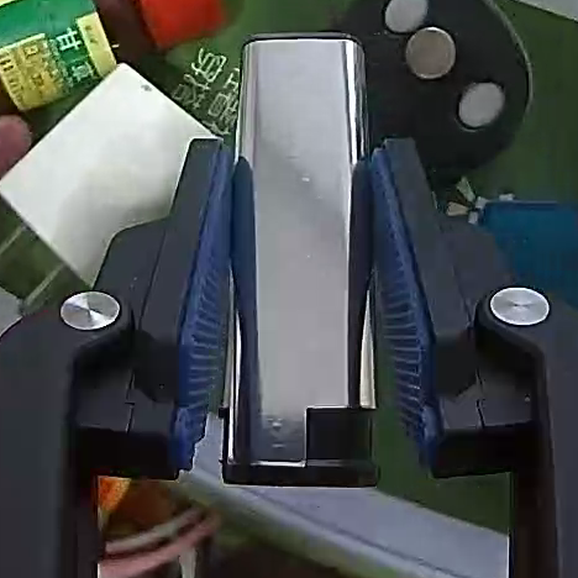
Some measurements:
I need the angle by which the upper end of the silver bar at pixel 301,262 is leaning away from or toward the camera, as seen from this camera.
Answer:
21 degrees away from the camera
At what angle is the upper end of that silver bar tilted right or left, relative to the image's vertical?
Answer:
2 degrees right
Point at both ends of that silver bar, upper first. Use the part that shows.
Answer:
307,35 and 295,487
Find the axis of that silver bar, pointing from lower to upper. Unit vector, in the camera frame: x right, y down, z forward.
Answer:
(0.03, -0.95, 0.30)
